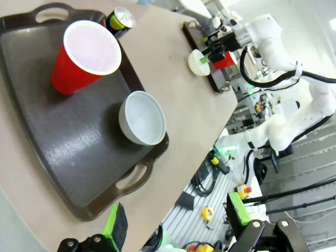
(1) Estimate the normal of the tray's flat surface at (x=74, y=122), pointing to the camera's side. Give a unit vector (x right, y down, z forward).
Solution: x=0.76, y=-0.27, z=-0.59
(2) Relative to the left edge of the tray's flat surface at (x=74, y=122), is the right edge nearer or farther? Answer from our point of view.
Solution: Farther.
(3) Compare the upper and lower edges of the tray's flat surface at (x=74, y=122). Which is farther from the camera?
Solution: Upper.
